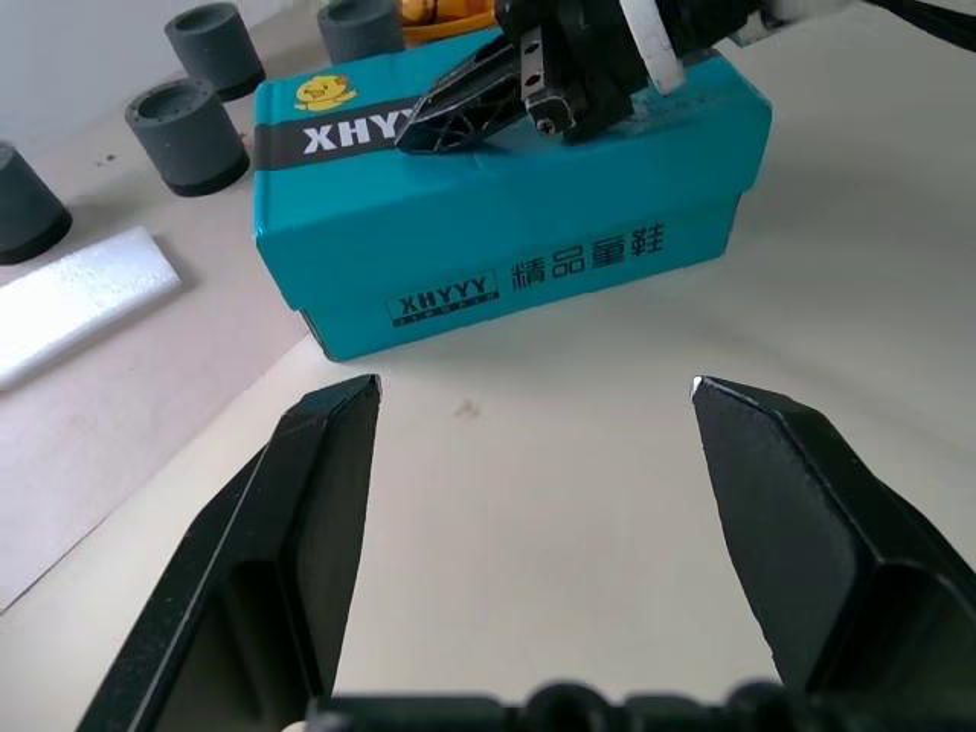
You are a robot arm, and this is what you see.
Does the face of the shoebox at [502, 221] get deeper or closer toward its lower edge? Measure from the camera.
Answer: deeper
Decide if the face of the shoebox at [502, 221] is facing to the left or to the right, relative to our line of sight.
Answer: to the right
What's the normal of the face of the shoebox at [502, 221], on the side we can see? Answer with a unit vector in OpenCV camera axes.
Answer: x=0.24, y=0.76, z=-0.61
